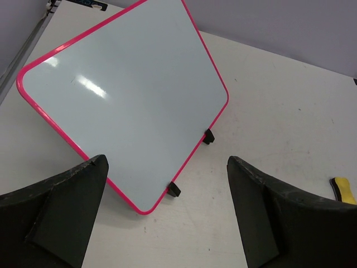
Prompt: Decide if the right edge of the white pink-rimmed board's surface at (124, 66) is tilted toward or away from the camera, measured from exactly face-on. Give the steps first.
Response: Normal (right, down, forward): (0.69, -0.01, -0.73)
Result: Away from the camera.

